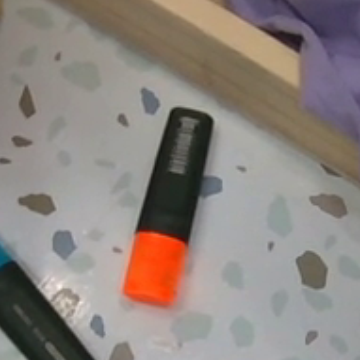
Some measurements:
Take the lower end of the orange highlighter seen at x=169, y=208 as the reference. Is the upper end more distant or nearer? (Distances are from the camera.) more distant
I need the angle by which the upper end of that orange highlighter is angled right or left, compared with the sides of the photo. 12 degrees right
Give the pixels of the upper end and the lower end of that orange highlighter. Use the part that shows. x=191, y=109 and x=149, y=303
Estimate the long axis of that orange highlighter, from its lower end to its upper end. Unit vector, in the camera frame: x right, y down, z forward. [0.20, -0.88, 0.43]
